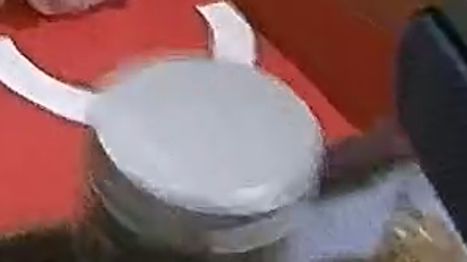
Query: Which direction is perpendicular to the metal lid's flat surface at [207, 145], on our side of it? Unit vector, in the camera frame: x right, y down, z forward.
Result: (0.18, -0.73, -0.65)
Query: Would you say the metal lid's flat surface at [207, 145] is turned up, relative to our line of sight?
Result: Yes.
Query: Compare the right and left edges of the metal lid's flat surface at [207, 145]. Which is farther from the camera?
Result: Right.
